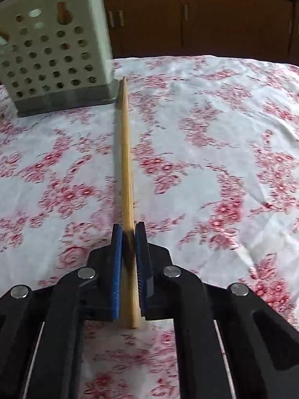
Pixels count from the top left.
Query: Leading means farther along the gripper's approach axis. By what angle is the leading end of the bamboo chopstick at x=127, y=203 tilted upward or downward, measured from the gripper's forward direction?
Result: upward by 34 degrees
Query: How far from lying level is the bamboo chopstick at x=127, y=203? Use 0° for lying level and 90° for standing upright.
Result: 1 degree
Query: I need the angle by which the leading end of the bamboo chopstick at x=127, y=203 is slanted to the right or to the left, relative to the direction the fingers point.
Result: to the left by 2 degrees
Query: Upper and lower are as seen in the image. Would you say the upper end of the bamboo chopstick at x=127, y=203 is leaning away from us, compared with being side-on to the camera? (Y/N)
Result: Y
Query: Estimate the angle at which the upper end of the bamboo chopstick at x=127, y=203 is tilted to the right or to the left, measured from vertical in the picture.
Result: to the left by 2 degrees
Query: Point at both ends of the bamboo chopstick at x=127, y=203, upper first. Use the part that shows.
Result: x=123, y=78 and x=132, y=328
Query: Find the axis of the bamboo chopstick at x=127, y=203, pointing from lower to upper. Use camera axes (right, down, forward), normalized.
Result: x=-0.09, y=-0.82, z=0.56
